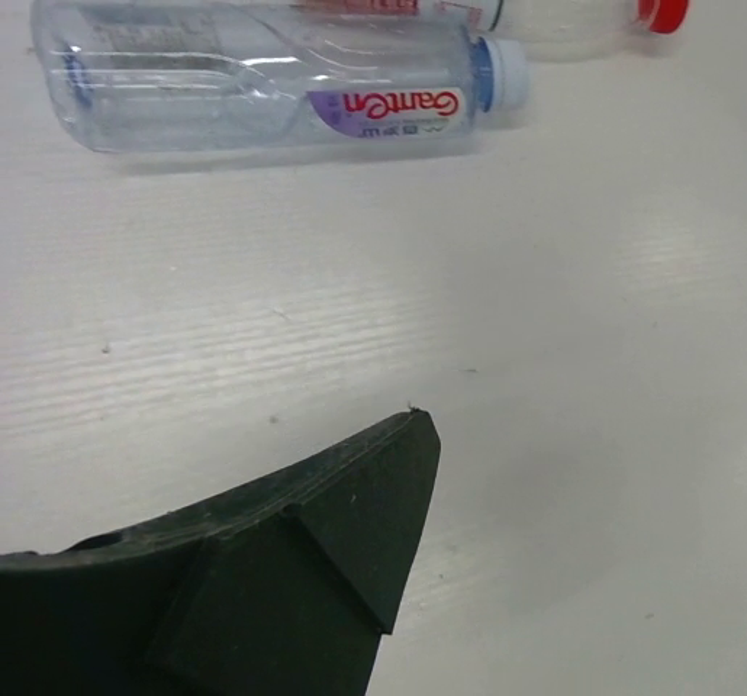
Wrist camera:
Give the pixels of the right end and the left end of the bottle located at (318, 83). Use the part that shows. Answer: (527, 75) and (47, 91)
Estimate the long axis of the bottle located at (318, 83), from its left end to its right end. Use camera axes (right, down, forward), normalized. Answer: [0.98, -0.18, -0.02]
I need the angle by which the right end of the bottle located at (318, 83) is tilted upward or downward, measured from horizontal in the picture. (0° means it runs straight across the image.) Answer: 2 degrees up.
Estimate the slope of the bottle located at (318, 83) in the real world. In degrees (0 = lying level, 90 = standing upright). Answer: 4 degrees.
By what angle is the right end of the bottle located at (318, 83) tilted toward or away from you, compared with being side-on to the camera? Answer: 2 degrees toward.
